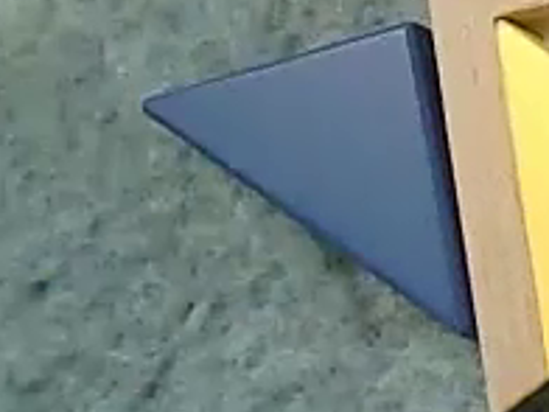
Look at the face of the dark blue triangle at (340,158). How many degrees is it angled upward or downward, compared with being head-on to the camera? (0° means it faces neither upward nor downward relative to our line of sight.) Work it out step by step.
Normal (right, down, forward): (-0.57, -0.06, -0.82)
Result: up by 6°

